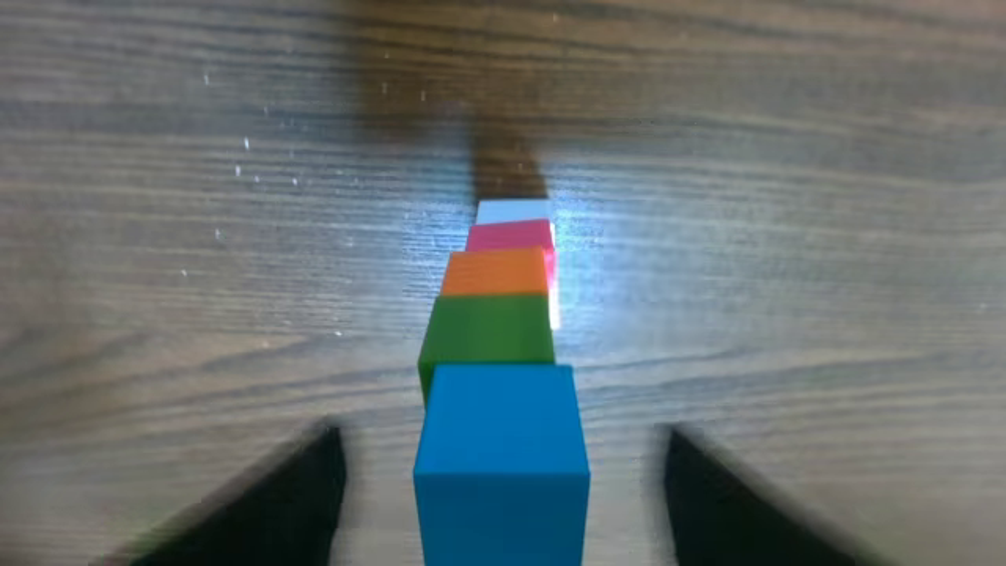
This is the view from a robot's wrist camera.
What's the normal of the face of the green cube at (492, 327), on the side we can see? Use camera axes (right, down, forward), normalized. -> [-0.07, -0.84, -0.53]
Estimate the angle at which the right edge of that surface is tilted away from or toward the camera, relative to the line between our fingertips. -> 5° toward
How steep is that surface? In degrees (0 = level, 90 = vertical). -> 84°
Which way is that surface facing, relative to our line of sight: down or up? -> up
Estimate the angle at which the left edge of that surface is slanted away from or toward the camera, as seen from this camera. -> 8° away
